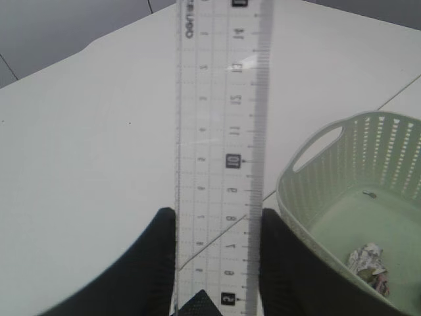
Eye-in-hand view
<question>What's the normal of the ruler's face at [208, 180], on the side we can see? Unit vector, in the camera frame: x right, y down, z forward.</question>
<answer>x=-0.13, y=0.20, z=-0.97</answer>
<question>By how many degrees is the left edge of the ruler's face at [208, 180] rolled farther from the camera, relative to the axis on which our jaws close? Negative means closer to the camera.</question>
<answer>7</answer>
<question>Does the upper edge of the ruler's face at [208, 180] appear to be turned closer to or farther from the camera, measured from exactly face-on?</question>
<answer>closer</answer>
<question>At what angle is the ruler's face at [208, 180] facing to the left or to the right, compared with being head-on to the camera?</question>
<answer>8 degrees left</answer>
